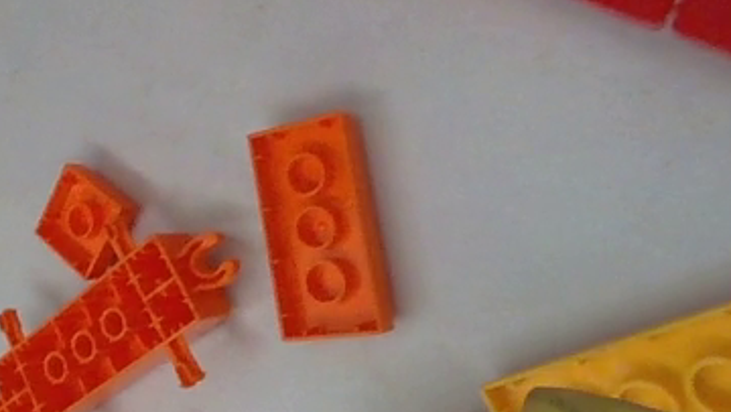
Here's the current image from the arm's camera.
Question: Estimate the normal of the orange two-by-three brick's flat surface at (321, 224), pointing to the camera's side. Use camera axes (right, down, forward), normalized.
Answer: (-0.37, 0.02, -0.93)

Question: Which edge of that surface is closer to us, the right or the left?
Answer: right

